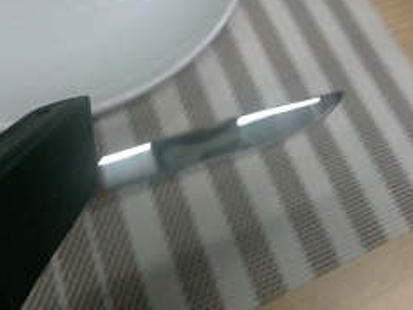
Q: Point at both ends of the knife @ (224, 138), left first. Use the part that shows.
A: (99, 175) and (344, 102)
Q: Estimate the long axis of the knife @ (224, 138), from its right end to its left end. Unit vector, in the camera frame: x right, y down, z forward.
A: (-0.93, 0.28, -0.23)
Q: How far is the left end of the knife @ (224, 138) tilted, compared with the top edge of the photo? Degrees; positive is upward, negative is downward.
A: -17
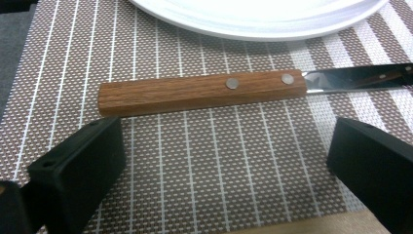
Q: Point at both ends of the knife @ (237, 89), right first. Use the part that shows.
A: (412, 73) and (97, 102)
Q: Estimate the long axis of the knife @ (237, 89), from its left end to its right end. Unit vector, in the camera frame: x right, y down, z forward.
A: (0.98, -0.11, 0.15)
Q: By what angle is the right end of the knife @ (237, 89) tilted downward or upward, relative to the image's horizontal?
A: upward by 5 deg
